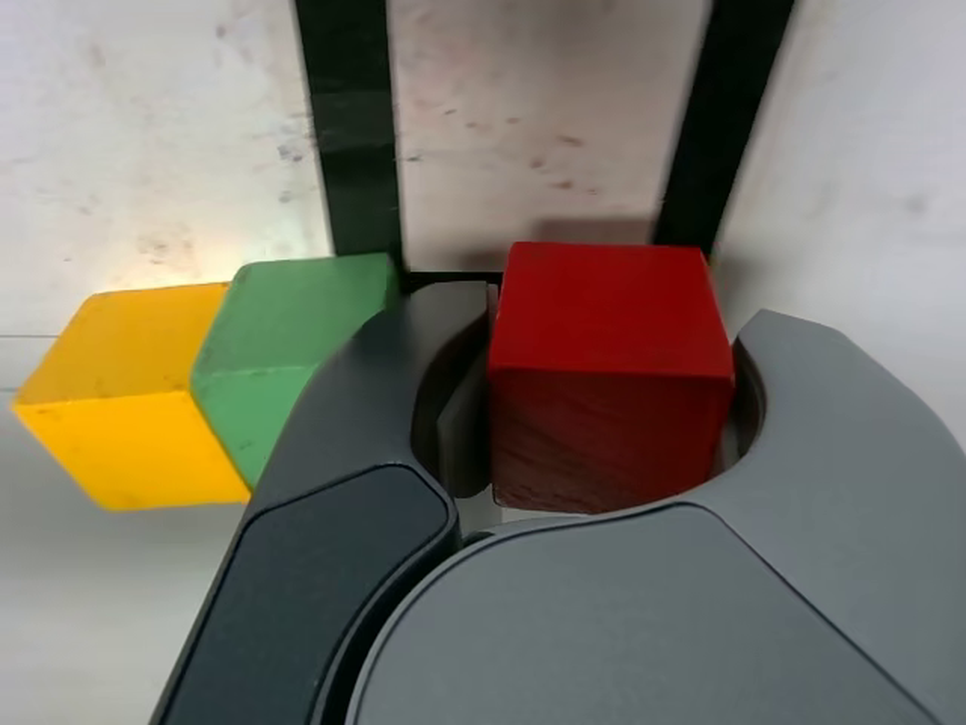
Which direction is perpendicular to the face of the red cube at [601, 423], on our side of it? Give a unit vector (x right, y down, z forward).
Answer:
x=-0.15, y=0.56, z=-0.82
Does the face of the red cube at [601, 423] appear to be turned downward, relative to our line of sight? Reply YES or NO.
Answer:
YES
